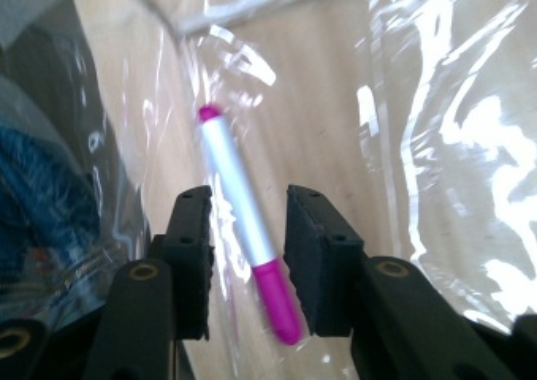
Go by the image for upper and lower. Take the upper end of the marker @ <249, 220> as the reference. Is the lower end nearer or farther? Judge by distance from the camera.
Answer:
Farther.
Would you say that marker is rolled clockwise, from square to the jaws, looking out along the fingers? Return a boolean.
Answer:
False
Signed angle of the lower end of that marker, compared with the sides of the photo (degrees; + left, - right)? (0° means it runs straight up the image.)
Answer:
-20
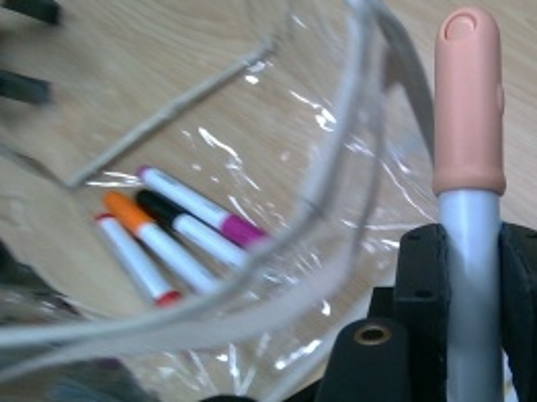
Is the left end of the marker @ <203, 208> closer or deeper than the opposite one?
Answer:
Deeper.
